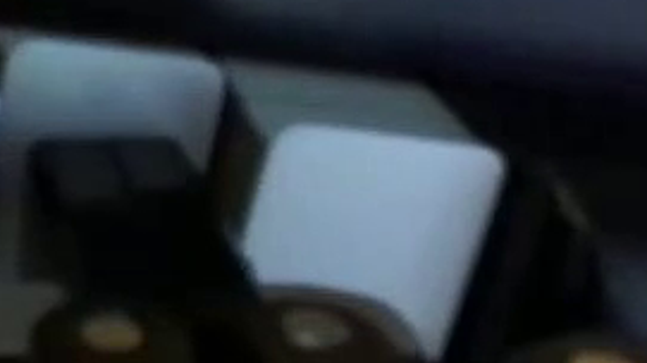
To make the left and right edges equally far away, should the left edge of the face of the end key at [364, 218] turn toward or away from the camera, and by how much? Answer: Turn it 20 degrees away from the camera
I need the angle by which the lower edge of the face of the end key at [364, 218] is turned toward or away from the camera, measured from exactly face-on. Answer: 28 degrees away from the camera
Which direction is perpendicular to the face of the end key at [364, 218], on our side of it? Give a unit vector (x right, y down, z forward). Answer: x=0.28, y=0.44, z=-0.85
